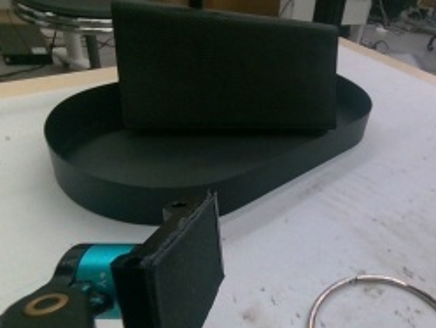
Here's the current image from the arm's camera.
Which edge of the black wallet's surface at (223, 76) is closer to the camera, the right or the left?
left

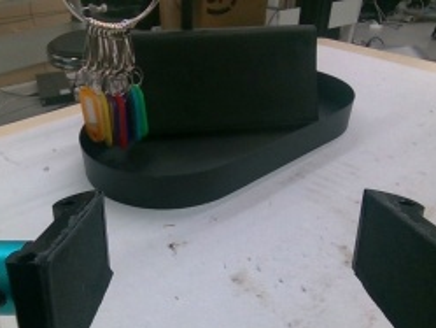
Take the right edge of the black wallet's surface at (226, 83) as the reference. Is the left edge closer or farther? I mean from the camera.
closer

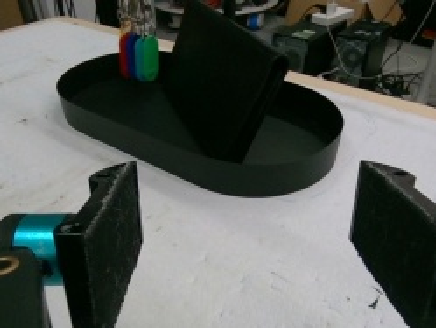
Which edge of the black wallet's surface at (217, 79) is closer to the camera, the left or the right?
right

